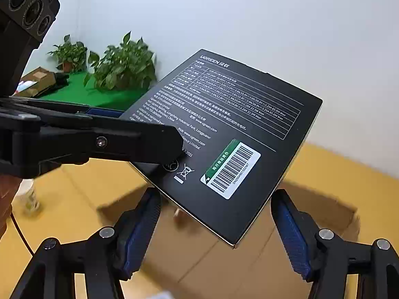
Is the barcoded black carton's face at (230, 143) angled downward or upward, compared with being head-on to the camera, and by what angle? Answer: 25° up
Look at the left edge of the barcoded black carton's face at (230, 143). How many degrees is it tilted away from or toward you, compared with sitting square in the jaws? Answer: 2° away
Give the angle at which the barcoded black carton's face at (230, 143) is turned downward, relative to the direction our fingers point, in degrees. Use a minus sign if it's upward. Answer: -42
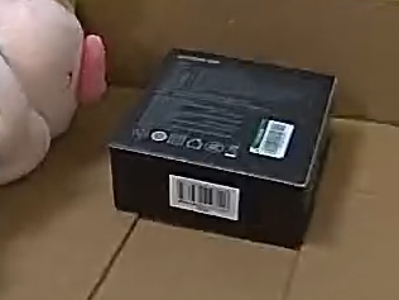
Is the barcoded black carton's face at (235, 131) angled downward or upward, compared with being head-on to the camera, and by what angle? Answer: 52° up
